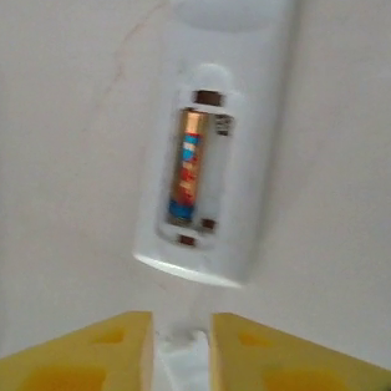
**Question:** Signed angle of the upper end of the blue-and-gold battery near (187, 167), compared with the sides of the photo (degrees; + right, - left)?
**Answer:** 7

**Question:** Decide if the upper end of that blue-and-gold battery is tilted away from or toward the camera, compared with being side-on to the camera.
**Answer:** Toward.

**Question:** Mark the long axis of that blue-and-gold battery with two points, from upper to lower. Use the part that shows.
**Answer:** (194, 110) and (180, 224)

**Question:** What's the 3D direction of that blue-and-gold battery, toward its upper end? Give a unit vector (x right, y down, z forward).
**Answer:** x=0.12, y=-0.97, z=-0.20

